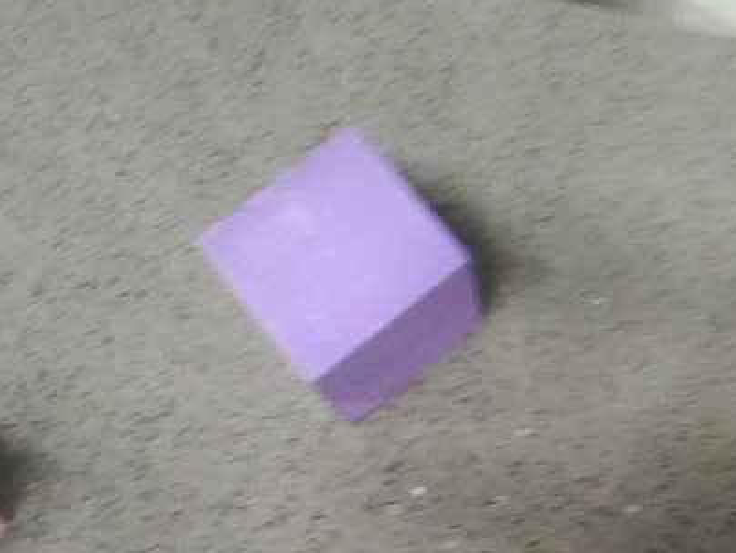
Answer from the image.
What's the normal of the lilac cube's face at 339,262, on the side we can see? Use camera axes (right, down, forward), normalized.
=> [-0.18, -0.34, -0.92]
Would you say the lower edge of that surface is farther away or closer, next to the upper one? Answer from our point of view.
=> closer
